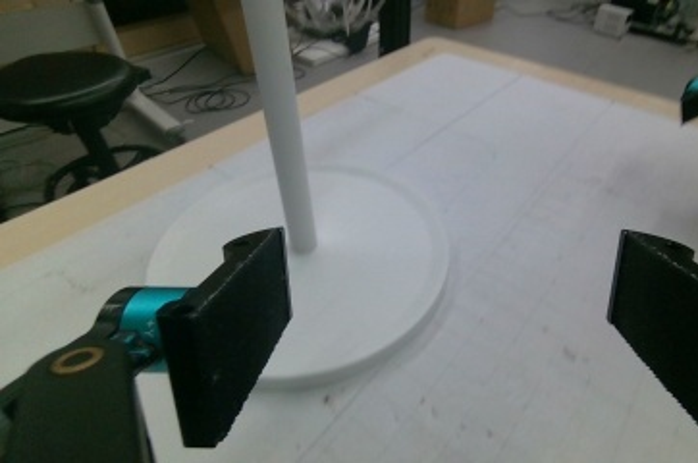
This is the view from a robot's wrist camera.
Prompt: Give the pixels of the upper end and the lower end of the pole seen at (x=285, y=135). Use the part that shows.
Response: (x=263, y=0) and (x=304, y=253)

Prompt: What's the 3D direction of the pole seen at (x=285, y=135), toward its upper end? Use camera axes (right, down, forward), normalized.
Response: x=-0.04, y=-0.73, z=-0.68

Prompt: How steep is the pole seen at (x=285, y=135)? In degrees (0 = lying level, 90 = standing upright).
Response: 89°

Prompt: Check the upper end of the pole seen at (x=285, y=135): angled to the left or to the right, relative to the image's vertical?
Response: left

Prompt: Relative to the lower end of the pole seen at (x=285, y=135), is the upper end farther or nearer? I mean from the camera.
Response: nearer

